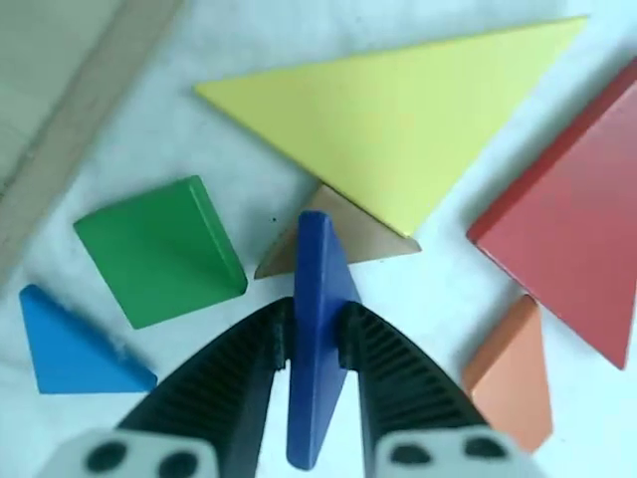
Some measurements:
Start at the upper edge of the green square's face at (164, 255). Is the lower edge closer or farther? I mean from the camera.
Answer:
farther
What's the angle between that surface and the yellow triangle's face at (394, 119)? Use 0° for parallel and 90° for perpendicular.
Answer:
2°
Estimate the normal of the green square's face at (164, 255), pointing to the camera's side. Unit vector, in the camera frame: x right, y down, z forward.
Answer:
[0.04, 0.37, -0.93]
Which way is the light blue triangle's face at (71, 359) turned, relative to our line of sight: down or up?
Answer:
down
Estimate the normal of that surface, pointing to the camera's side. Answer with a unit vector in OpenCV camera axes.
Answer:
[0.01, 0.38, -0.93]
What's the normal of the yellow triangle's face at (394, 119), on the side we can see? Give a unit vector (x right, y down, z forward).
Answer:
[0.06, 0.35, -0.94]
